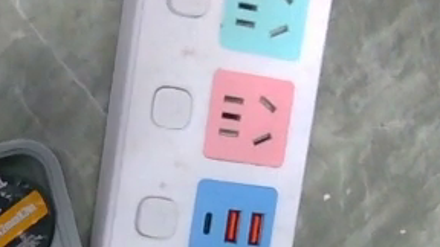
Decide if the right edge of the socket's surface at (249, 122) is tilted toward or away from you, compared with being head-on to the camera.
Away.
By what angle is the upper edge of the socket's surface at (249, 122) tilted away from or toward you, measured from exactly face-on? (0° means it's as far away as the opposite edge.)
0°.
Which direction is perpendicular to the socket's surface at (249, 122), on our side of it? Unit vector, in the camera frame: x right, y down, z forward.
(0.38, -0.01, -0.93)
